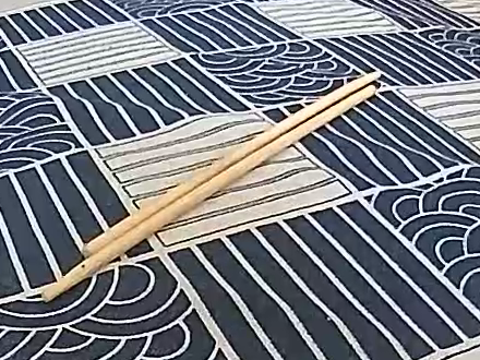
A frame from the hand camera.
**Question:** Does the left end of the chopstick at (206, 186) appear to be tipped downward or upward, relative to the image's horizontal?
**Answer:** Downward

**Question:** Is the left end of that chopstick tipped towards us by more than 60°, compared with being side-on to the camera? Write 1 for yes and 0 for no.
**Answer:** 0

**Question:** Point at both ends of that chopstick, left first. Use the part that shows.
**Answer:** (43, 300) and (374, 82)

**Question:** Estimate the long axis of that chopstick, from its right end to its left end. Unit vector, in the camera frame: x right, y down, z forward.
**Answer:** x=-0.59, y=0.40, z=-0.70

